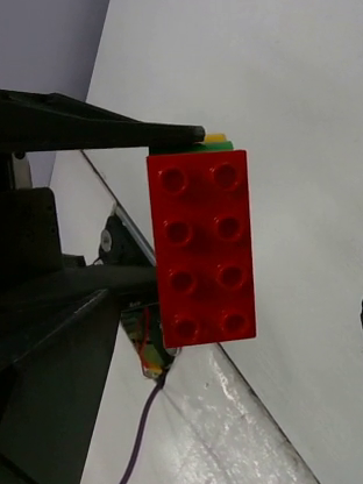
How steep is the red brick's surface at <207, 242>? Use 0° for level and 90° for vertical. 52 degrees
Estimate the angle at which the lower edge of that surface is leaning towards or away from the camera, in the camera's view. away by 13 degrees
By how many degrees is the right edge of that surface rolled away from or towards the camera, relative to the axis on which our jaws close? away by 5 degrees
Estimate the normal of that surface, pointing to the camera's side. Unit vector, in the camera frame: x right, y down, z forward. (-0.05, 0.22, -0.98)
